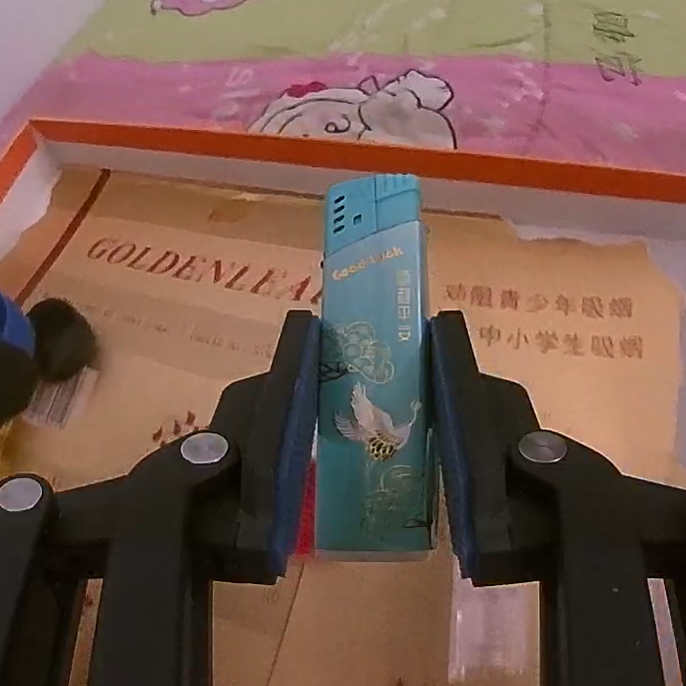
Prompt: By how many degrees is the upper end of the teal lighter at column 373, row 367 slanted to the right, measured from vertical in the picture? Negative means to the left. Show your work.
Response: Ends: upper column 377, row 174; lower column 369, row 557
Result: 1

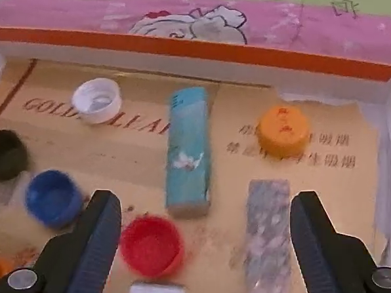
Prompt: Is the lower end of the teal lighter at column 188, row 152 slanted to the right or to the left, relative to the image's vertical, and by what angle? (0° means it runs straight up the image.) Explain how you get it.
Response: Ends: lower column 186, row 218; upper column 190, row 86
Result: left by 2 deg

